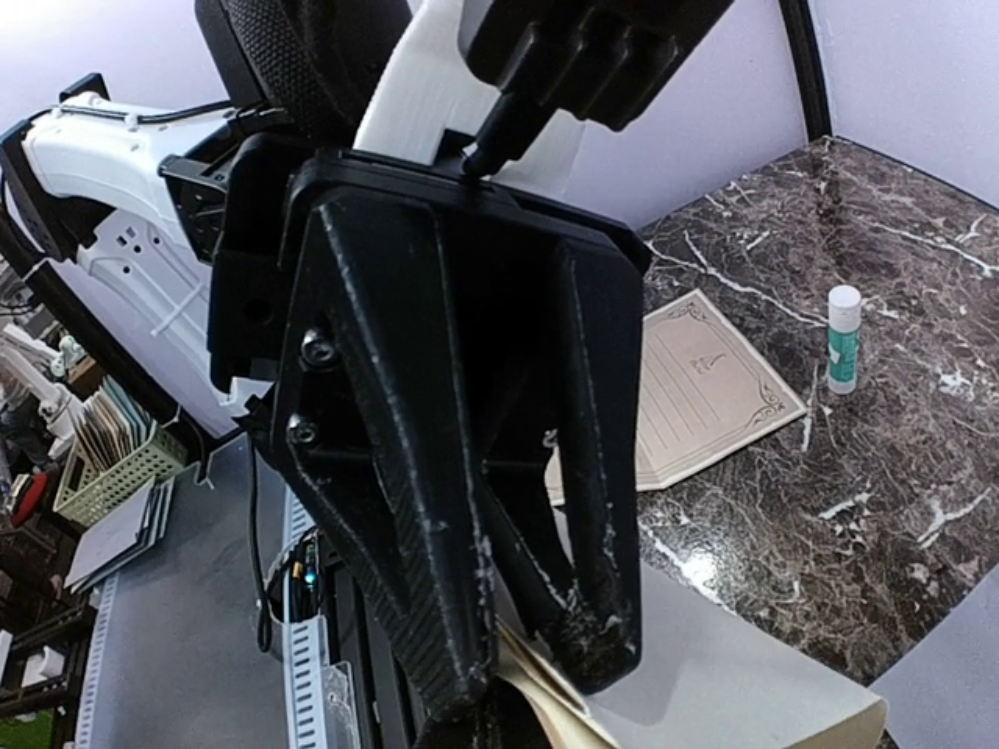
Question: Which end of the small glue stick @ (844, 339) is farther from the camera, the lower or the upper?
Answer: The lower end.

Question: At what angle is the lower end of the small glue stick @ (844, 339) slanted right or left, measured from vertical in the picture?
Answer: 2 deg left.

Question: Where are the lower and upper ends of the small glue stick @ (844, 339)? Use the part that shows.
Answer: (840, 393) and (845, 286)

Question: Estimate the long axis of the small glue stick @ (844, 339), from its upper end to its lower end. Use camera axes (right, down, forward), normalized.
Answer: [0.39, 0.69, 0.61]

